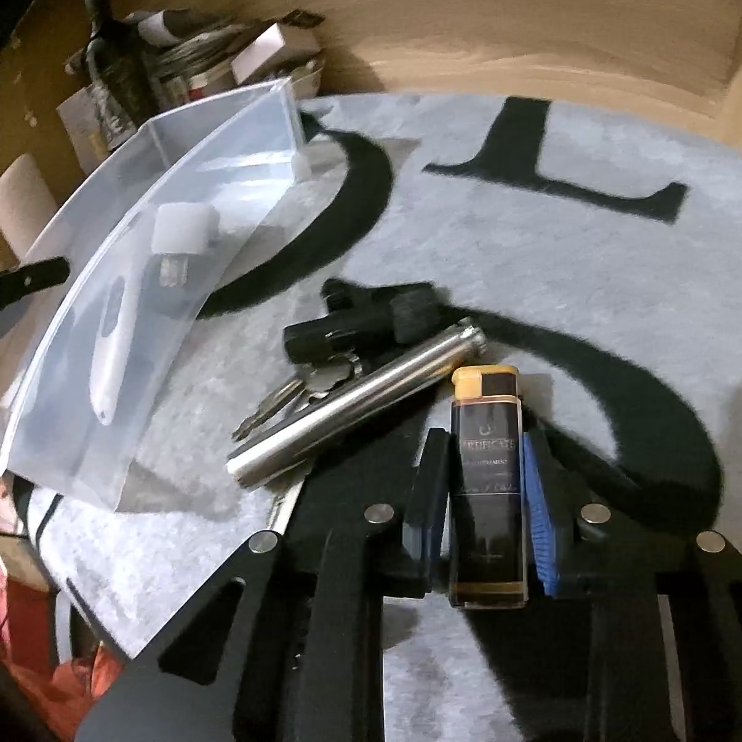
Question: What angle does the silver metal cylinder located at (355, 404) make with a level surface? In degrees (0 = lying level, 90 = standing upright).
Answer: 3 degrees

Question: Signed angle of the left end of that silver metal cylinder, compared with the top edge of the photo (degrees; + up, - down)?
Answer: -30

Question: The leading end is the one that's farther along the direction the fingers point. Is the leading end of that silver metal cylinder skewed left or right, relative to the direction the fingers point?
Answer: Right

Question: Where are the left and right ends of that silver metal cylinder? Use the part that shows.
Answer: (231, 477) and (482, 332)

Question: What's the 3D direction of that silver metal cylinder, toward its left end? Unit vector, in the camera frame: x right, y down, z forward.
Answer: x=-0.87, y=0.48, z=-0.11

